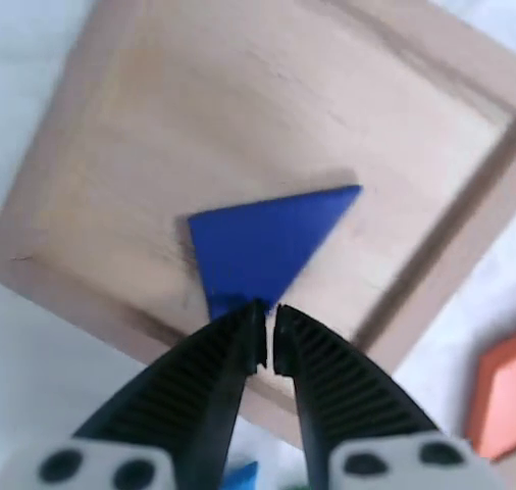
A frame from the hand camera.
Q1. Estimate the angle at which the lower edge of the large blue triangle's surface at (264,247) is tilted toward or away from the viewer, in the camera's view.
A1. Away by 15°

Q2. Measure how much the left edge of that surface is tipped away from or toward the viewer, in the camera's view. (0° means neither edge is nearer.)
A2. Away by 7°

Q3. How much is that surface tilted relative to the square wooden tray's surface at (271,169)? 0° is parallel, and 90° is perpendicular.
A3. 1°

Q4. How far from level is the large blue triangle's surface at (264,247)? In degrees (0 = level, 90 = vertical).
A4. 2°

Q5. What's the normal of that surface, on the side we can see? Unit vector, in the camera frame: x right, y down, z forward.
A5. [-0.14, 0.25, -0.96]

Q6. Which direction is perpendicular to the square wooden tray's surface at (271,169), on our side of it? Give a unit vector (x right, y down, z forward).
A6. [-0.11, 0.26, -0.96]

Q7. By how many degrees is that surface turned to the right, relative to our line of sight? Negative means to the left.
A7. -5

